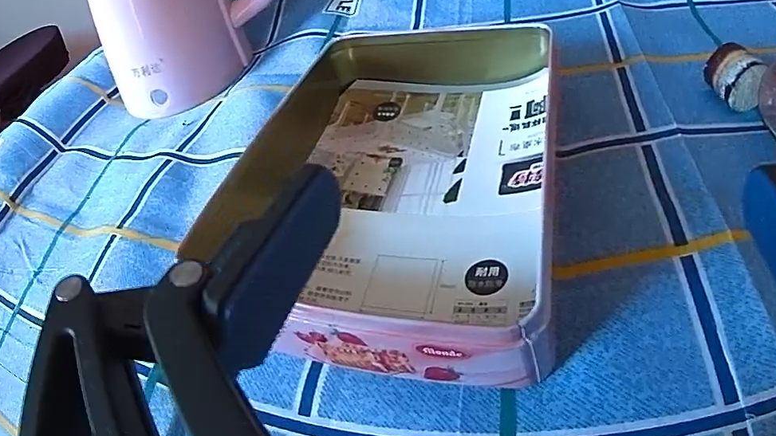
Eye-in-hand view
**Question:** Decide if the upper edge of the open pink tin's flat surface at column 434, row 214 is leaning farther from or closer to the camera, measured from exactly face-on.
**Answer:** Farther from the camera.

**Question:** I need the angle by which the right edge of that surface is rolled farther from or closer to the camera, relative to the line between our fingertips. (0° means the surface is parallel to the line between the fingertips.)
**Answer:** Closer to the camera by 6°.

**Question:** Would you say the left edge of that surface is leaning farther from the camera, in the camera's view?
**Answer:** Yes.

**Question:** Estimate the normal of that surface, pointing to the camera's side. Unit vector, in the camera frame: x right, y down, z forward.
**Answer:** x=-0.28, y=-0.65, z=-0.70

